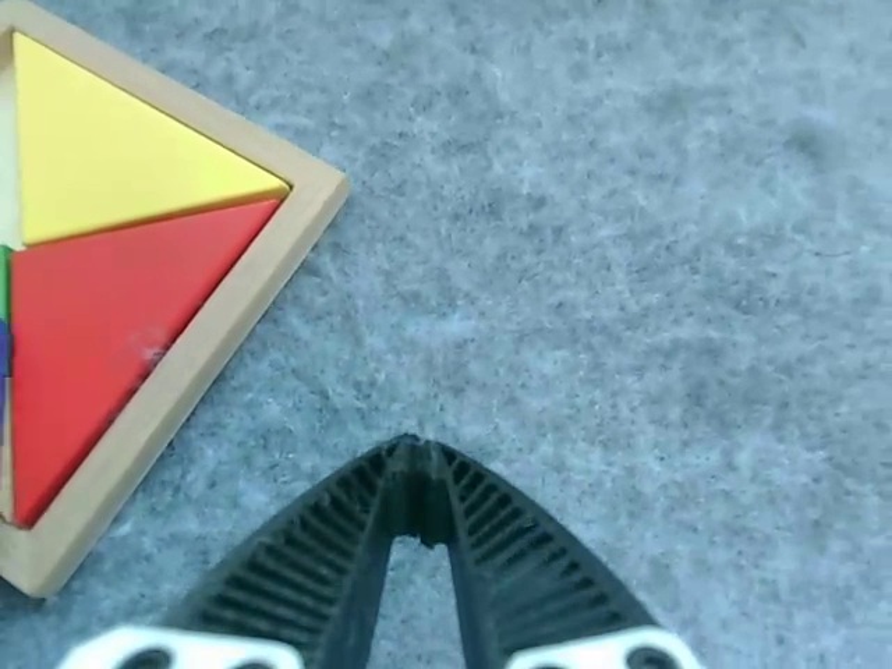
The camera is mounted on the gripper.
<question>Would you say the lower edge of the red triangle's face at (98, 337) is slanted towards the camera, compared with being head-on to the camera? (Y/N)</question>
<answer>Y</answer>
